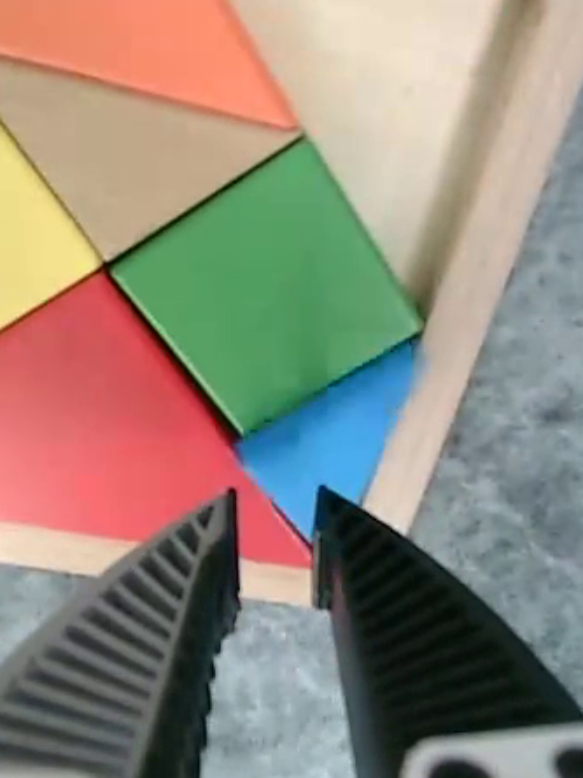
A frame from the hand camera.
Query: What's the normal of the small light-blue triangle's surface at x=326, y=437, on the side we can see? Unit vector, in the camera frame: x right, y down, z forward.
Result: (0.07, 0.43, -0.90)
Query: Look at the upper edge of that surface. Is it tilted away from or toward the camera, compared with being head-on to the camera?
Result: toward the camera
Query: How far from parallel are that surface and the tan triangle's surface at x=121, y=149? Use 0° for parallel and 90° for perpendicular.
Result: 3 degrees
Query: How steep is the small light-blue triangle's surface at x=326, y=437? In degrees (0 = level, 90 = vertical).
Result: 2 degrees
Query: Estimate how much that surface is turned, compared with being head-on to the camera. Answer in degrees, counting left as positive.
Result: -7
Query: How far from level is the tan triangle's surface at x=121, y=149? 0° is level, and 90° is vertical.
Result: 3 degrees
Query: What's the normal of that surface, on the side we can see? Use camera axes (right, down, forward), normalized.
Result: (0.03, 0.40, -0.92)
